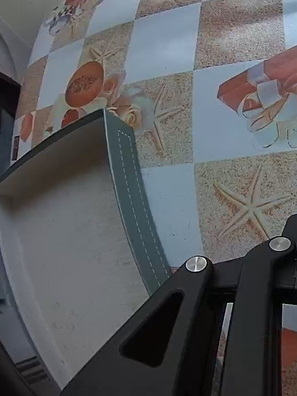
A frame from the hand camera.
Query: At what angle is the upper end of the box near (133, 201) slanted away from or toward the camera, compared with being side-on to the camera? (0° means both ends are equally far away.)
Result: Away from the camera by 16°.
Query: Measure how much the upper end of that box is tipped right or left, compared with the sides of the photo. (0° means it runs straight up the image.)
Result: Left by 13°.
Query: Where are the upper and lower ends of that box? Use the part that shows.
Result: (121, 107) and (162, 292)
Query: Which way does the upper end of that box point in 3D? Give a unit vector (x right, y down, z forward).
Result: [-0.20, -0.95, 0.26]
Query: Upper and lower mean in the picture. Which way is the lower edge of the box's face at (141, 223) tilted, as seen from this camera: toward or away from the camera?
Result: Toward the camera.
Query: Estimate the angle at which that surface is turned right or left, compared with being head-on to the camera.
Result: Right by 58°.
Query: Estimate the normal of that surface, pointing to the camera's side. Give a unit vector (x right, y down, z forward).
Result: [0.83, -0.31, -0.46]
